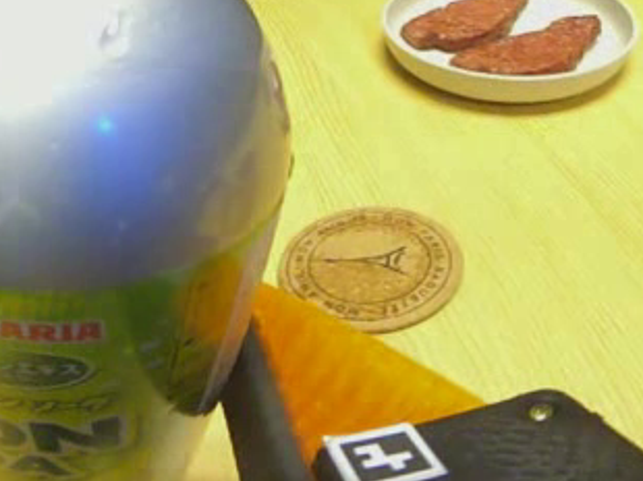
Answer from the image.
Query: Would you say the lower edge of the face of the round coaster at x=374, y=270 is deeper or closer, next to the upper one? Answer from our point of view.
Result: Closer
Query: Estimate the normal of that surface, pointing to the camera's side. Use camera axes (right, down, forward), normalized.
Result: [0.00, -0.59, -0.80]
